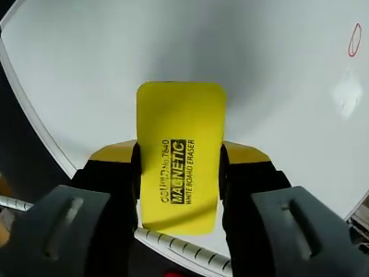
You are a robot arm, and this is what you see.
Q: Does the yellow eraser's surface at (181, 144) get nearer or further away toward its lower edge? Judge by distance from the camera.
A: further away
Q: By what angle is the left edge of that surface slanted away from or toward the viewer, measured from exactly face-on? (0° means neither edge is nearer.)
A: 2 deg toward the viewer
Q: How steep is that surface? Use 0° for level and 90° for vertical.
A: 8 deg
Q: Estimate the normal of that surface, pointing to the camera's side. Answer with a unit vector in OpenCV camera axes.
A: (0.04, 0.19, -0.98)
